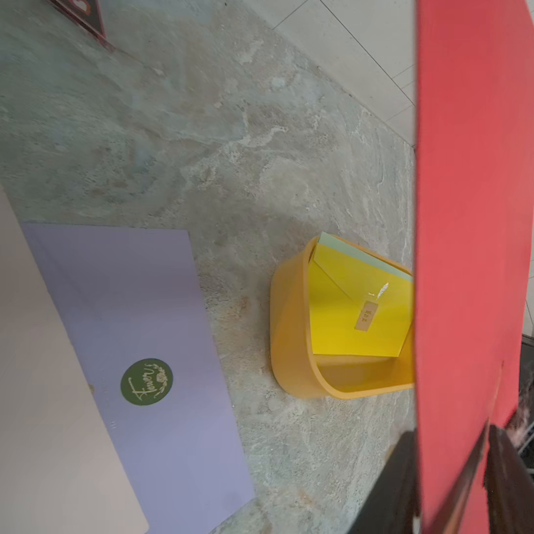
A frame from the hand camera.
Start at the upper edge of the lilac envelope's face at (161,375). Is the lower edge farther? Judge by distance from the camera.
no

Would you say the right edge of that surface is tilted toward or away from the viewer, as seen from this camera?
away from the viewer

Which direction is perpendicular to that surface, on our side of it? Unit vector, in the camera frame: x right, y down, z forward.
[0.61, -0.28, -0.74]

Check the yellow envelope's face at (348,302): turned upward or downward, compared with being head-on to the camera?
downward

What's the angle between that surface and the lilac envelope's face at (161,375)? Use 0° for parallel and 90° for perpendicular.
42 deg

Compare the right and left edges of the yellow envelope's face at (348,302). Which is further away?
the right edge

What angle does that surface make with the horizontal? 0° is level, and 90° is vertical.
42 deg

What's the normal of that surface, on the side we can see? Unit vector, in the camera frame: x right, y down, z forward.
[0.36, 0.37, -0.86]

